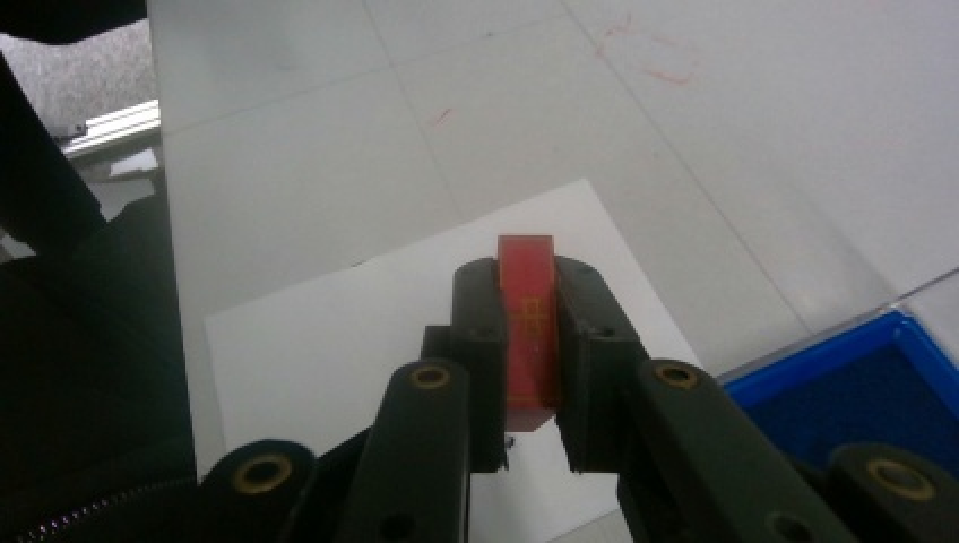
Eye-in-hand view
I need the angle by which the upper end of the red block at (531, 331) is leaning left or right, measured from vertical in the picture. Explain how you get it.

Ends: upper (529, 235); lower (533, 431)
Result: 1° left.

